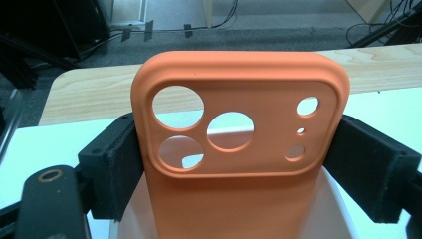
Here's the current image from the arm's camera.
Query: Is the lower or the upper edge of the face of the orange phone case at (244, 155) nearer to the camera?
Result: Upper.
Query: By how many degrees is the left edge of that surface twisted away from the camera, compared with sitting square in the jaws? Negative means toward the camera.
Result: -2
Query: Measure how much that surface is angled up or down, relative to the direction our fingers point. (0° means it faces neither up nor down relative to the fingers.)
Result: 8° down.
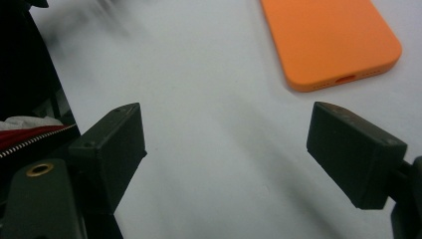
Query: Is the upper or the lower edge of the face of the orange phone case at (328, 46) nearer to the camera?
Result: Lower.
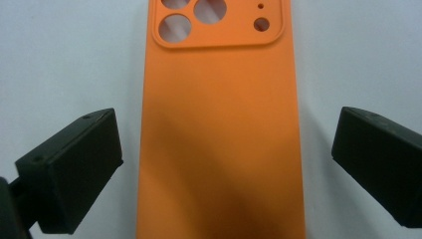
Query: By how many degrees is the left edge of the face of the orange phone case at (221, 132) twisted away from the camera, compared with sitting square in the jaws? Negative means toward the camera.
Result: 5
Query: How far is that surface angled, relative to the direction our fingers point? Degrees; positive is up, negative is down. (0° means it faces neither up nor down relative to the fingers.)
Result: 27
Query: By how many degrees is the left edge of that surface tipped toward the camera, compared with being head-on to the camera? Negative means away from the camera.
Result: -2
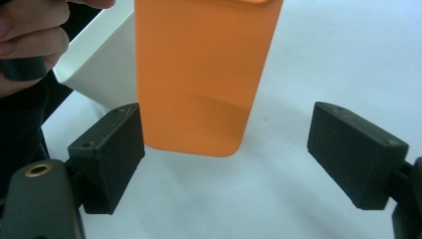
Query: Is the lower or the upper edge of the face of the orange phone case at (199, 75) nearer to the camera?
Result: Upper.
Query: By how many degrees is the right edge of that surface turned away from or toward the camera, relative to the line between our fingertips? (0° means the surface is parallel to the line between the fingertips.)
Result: 3° toward.
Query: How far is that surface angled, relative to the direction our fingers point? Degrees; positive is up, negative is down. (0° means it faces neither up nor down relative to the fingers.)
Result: -15
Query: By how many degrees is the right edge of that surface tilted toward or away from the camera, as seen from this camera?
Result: 6° toward.
